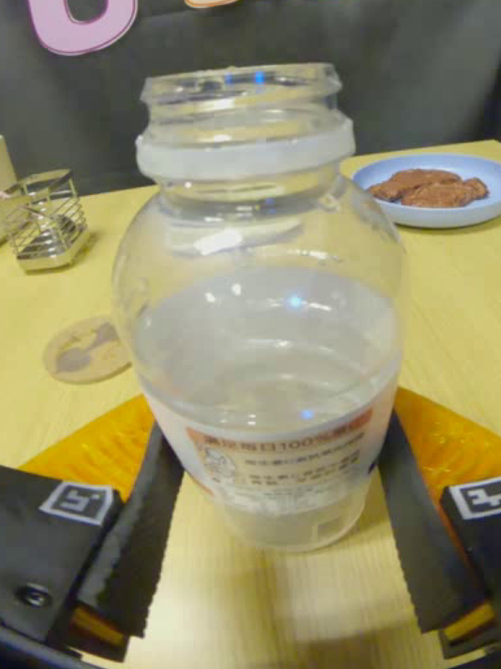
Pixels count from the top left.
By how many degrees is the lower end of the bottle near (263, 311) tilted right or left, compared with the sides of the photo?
6 degrees right
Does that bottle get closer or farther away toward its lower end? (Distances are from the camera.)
farther away
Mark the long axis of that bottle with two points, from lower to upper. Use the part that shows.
(295, 550) and (242, 66)
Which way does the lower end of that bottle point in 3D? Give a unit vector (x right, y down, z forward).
[0.09, 0.92, 0.38]
